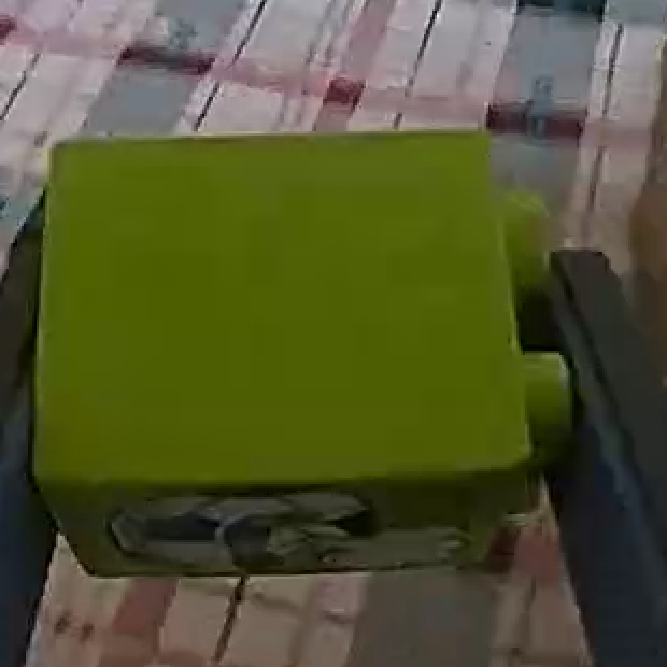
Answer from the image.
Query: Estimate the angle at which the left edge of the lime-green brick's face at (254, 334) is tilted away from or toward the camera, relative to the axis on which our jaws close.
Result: 1° toward.
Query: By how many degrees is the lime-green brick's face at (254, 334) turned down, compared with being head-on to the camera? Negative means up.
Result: -22
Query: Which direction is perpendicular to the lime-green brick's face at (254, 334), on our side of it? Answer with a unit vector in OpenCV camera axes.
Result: x=0.04, y=-0.38, z=-0.92
